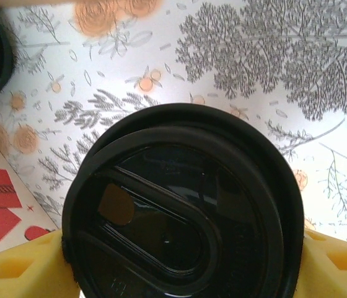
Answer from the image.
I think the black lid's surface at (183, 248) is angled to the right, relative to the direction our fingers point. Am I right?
Nope
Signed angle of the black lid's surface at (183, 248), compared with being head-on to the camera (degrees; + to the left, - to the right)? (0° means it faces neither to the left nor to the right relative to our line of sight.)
18
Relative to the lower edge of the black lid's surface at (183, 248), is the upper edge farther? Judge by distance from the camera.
Nope
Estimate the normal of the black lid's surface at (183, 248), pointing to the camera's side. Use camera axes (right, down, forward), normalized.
[-0.31, 0.09, -0.95]
